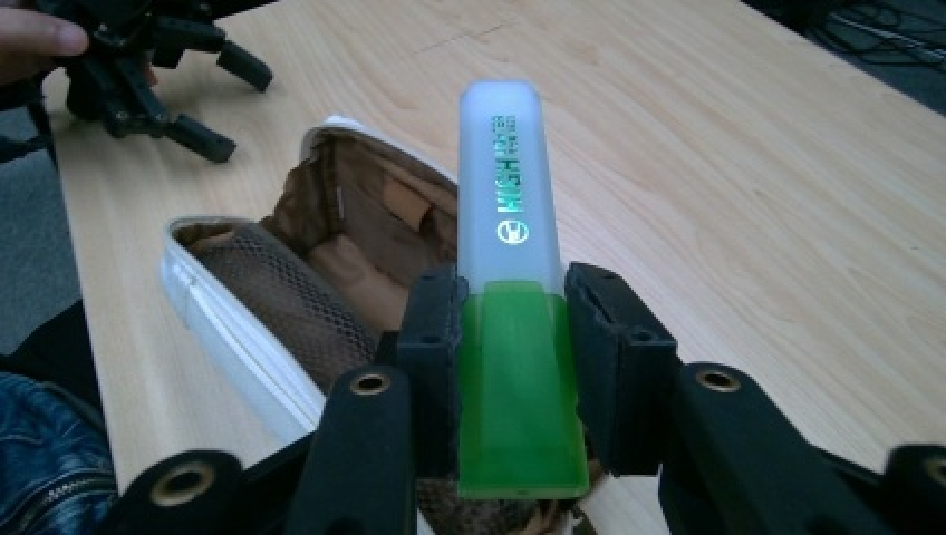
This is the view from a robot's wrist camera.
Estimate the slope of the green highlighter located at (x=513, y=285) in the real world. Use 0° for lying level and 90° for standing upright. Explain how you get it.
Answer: Ends: upper (x=500, y=79); lower (x=526, y=497)
Axis, lower to upper (right, down, forward): (-0.01, -0.84, 0.55)
Up: (-0.01, -0.55, -0.84)
Result: 0°.
